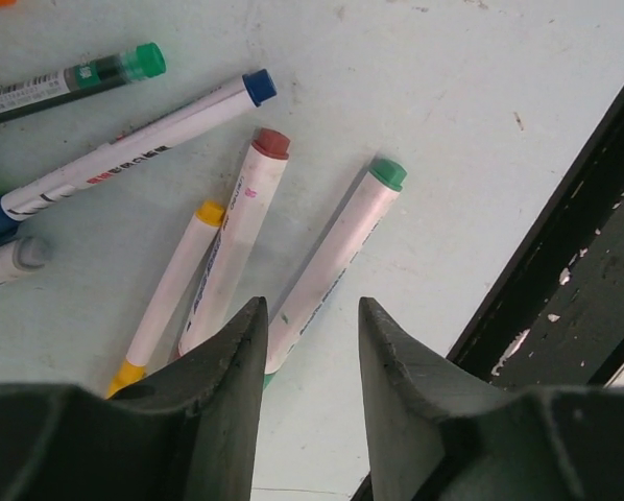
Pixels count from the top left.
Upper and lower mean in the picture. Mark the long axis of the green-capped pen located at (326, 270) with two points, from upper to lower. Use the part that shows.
(395, 162) and (255, 379)
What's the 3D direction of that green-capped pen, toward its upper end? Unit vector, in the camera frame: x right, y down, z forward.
x=0.51, y=-0.81, z=-0.31
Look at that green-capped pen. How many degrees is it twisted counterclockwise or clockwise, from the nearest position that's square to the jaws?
35° clockwise
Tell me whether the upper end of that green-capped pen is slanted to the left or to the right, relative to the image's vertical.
to the right
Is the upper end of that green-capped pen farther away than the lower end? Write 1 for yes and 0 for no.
0
